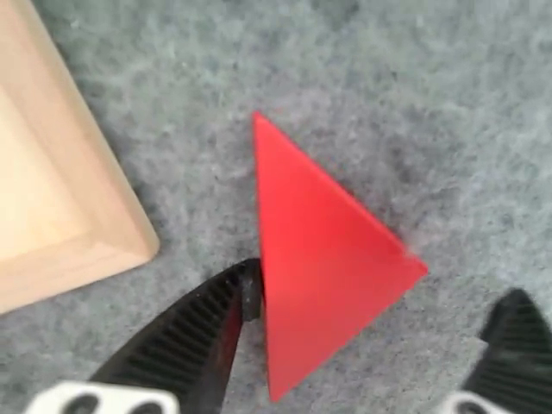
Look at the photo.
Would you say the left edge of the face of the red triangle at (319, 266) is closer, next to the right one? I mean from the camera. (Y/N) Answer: Y
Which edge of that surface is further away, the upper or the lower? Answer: Lower.
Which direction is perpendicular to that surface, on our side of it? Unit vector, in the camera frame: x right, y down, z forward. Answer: (0.09, 0.41, -0.91)
